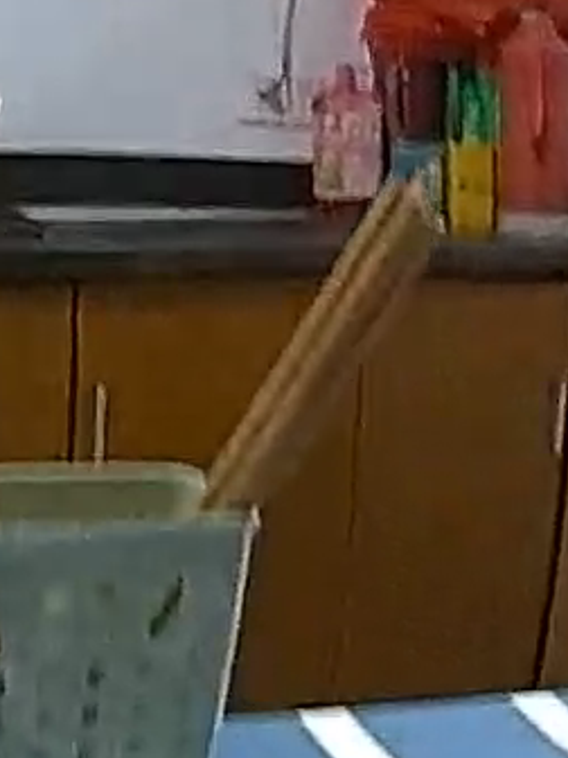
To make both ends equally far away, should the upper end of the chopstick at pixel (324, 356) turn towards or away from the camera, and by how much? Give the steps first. Ends: upper (423, 191); lower (218, 519)
Axis, lower to upper (right, down, forward): [0.54, -0.82, -0.19]
Result: Turn it 10 deg away from the camera.
